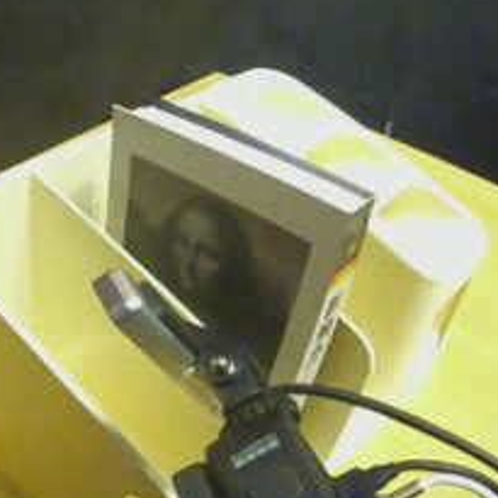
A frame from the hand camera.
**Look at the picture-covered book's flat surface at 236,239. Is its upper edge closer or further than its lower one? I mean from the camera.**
closer

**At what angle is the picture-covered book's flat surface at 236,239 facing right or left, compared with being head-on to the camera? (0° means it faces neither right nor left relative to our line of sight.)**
left by 40 degrees

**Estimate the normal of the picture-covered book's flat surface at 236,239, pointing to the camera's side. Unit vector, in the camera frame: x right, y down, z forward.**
(-0.61, 0.30, -0.73)

